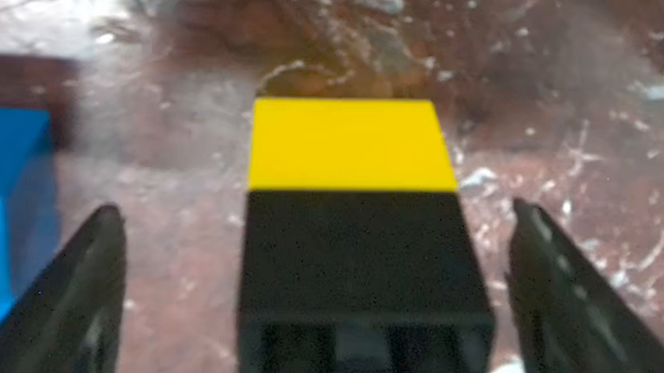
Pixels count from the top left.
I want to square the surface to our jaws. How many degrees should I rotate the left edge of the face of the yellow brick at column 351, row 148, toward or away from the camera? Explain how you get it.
Normal (right, down, forward): [0.05, -0.66, -0.75]
Line between the fingertips: [1.00, 0.00, 0.02]
Result: turn it away from the camera by 2 deg
